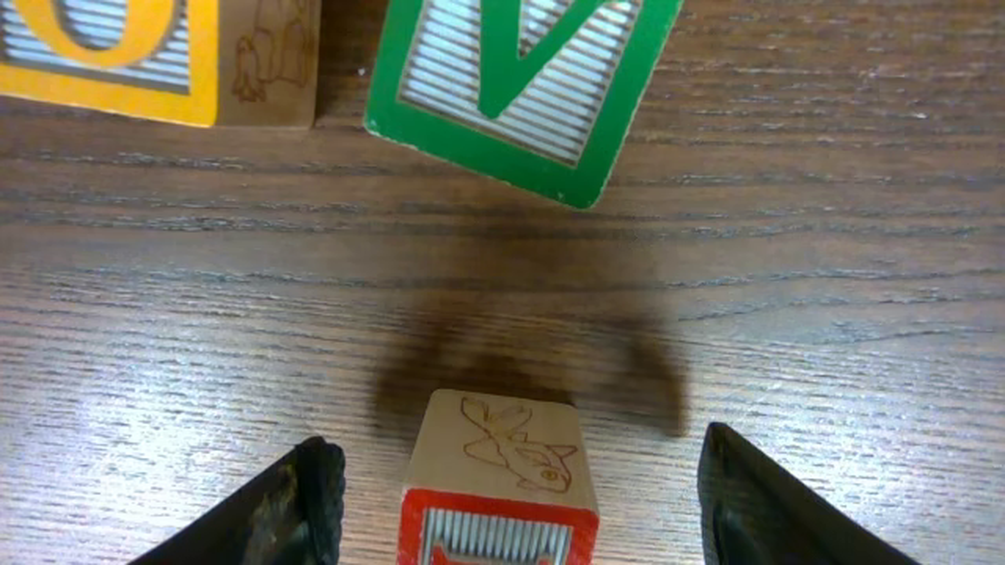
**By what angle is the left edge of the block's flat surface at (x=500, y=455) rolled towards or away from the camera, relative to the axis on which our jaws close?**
Towards by 7 degrees

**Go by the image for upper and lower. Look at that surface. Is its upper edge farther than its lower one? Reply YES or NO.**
YES

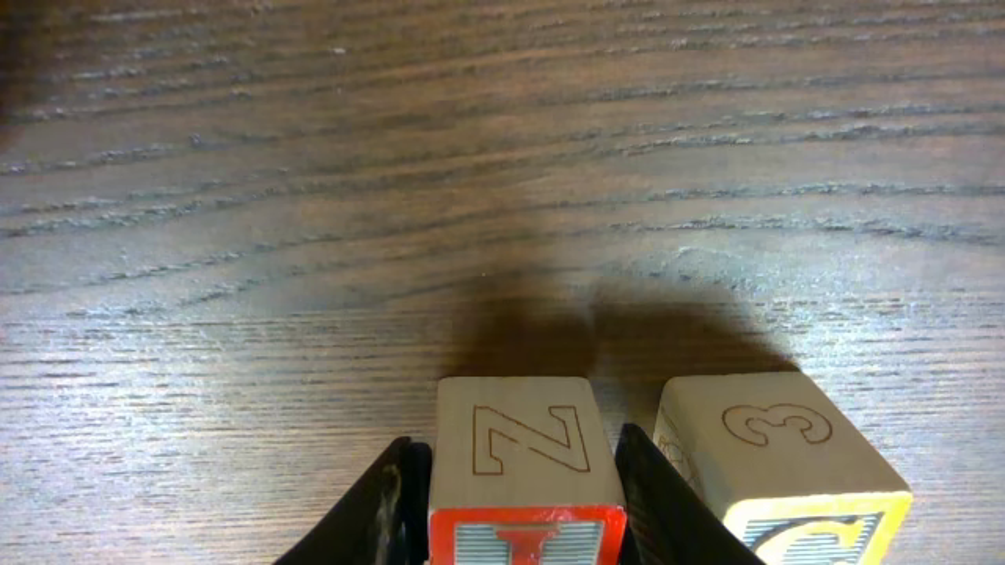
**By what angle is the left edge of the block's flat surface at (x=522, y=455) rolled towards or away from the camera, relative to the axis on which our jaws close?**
Towards by 1 degree

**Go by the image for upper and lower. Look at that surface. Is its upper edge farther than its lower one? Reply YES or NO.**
YES

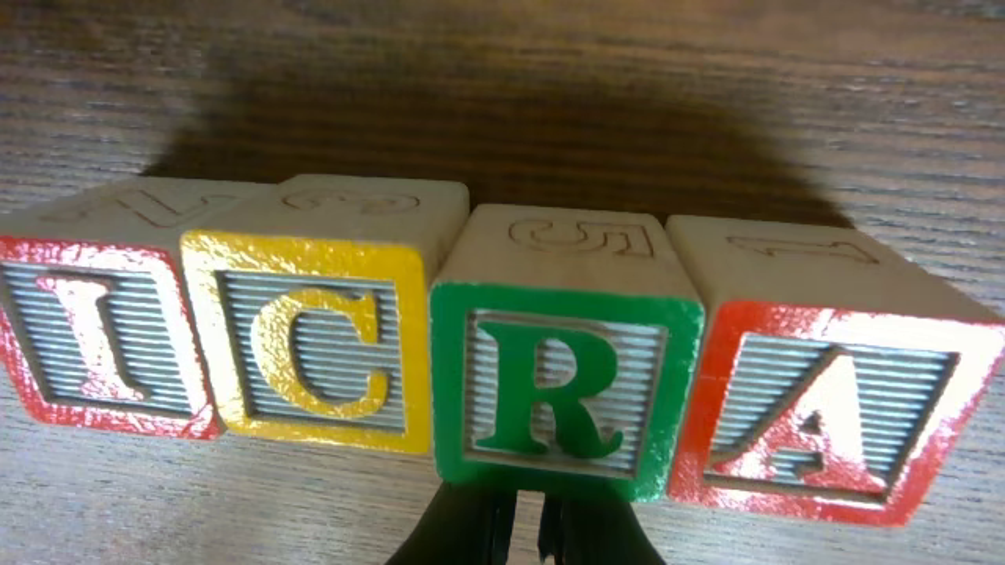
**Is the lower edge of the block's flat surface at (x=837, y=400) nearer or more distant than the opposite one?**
More distant

